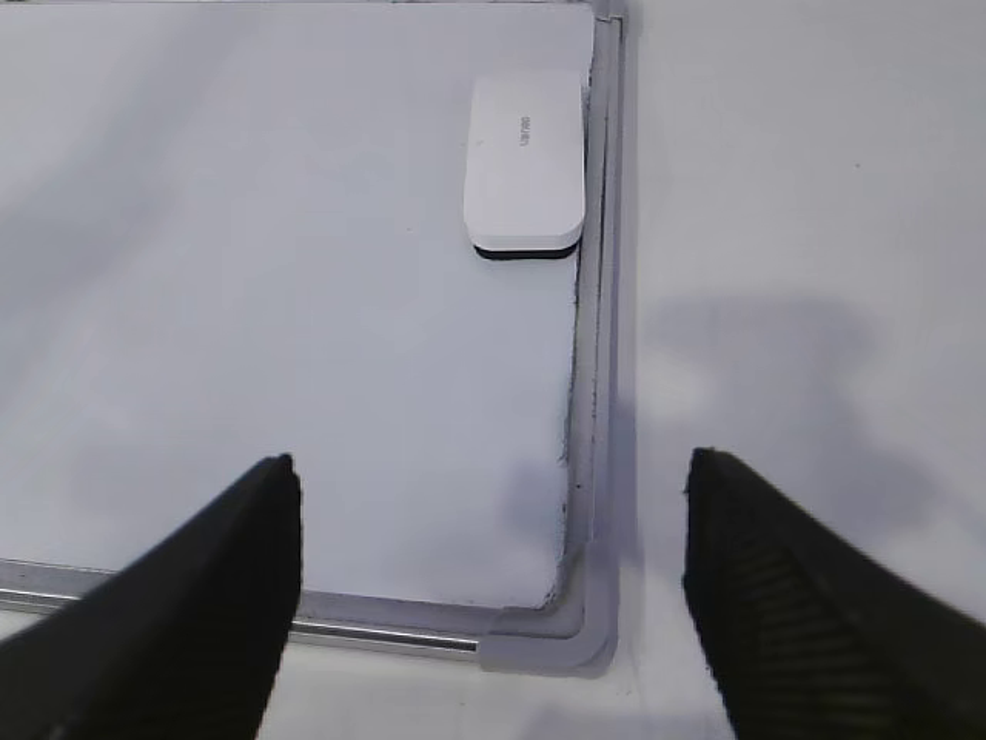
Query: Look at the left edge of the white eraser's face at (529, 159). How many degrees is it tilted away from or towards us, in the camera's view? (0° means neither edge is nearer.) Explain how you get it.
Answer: Normal (right, down, forward): (-0.03, -0.54, -0.84)
Result: 0°
